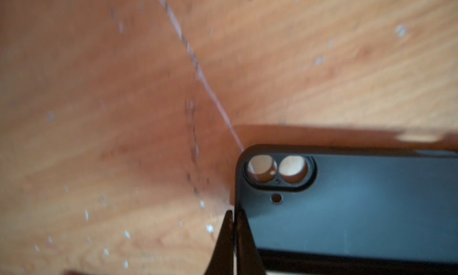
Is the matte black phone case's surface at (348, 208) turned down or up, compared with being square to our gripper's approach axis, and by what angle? 13° up
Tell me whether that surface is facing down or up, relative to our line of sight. down
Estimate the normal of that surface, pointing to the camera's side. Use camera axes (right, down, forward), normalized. [-0.11, 0.29, -0.95]
